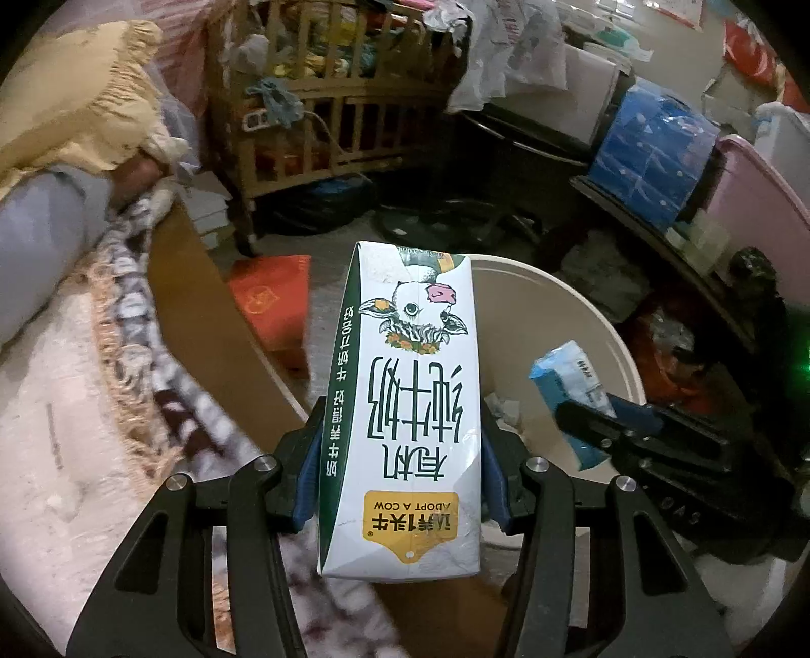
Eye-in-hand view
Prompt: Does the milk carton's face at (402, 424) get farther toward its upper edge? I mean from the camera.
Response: Yep

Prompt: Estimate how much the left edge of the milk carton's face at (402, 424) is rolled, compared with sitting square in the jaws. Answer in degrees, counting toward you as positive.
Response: 7

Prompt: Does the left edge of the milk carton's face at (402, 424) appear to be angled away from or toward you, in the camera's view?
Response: Toward

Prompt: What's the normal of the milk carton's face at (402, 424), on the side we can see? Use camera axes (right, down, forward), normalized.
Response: x=0.15, y=-0.44, z=-0.89

